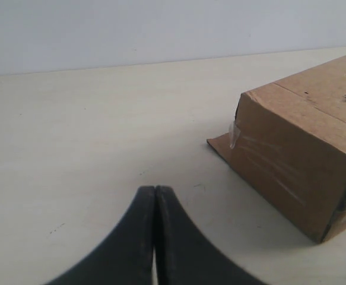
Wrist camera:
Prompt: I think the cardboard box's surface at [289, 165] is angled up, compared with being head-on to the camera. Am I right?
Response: No.

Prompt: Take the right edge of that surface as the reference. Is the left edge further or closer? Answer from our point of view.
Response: Further.

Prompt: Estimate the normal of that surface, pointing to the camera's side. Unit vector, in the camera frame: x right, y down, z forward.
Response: [-0.87, 0.27, -0.42]

